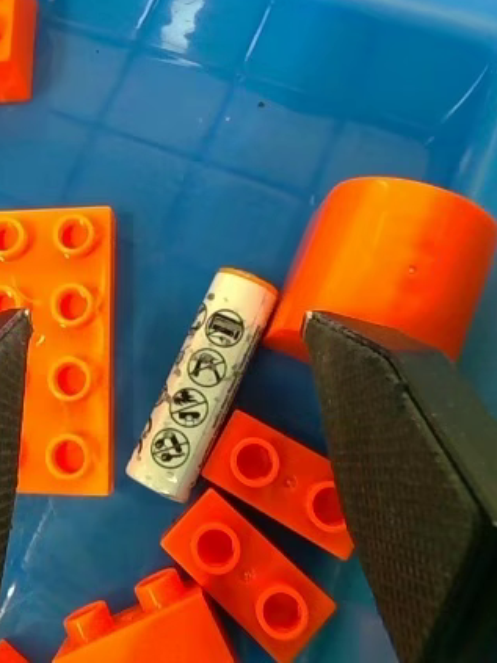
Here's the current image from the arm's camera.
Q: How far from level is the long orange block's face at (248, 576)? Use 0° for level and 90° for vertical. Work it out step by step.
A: Normal (right, down, forward): [0.09, -0.15, -0.98]
Up: [0.08, -0.17, -0.98]
Result: 1 degree
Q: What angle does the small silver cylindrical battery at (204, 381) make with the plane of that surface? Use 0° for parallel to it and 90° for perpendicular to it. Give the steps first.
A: Ends: upper (250, 274); lower (156, 491)
Axis, lower to upper (right, down, forward): [0.38, -0.91, 0.15]
Other normal: [0.09, -0.15, -0.98]
Result: 2 degrees
